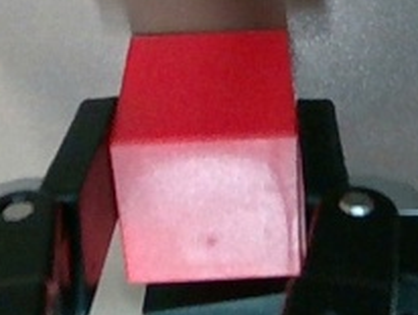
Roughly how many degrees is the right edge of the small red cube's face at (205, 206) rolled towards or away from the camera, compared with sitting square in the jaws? 3° towards the camera
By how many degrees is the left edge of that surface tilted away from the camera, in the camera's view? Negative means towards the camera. 7
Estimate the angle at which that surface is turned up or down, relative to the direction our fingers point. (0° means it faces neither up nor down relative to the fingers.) 6° down
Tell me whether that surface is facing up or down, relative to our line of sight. down
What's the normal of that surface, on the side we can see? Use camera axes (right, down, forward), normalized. [-0.09, 0.56, -0.83]
